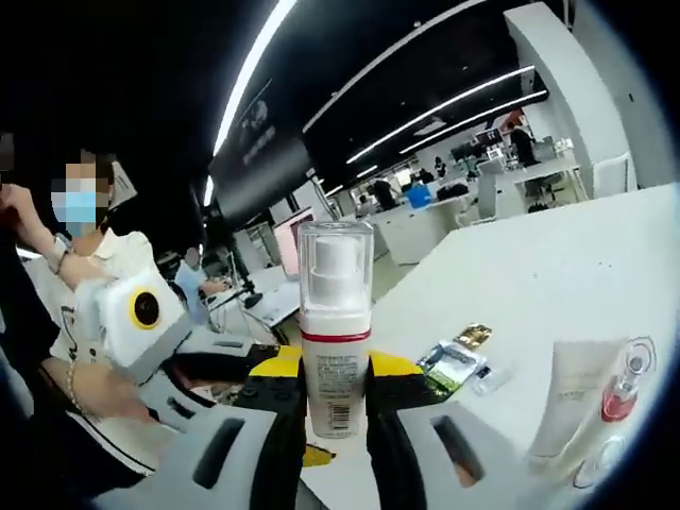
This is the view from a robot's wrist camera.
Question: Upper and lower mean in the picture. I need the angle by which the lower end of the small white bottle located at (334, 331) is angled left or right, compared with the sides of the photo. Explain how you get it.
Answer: Ends: lower (336, 438); upper (333, 222)
Result: 1° right

